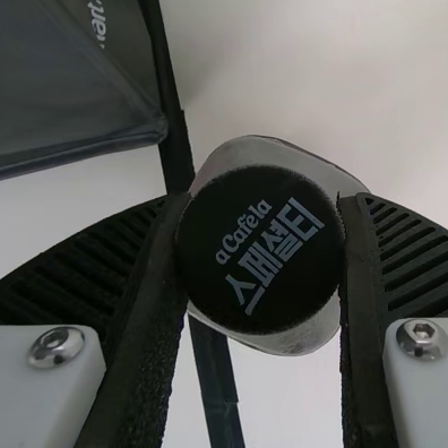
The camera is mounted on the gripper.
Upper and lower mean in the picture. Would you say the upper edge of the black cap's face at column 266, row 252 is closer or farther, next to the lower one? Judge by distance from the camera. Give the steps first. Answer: Normal (right, down, forward): [-0.18, 0.09, -0.98]
Result: Closer
